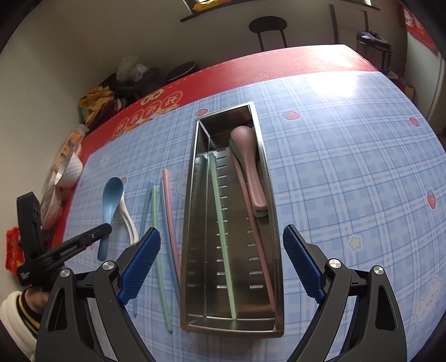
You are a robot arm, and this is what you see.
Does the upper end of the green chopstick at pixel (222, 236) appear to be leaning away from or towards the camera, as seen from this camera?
away from the camera
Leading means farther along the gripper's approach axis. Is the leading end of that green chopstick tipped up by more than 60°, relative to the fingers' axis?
no
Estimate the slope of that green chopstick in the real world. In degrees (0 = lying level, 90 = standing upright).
0°
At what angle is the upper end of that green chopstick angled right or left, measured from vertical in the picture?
8° left
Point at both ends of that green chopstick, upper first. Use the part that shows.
(211, 152) and (234, 319)
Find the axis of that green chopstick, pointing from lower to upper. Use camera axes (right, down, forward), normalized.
x=-0.14, y=-0.82, z=0.55
